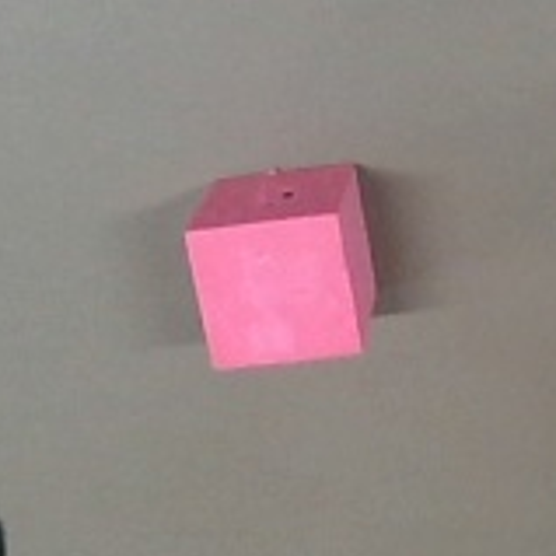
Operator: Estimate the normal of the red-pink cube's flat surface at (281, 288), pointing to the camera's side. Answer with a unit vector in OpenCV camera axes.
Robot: (-0.16, 0.38, -0.91)
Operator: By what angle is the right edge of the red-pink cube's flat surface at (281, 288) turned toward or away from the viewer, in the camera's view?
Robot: 10° toward.
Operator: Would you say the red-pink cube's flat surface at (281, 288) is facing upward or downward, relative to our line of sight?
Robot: Down.
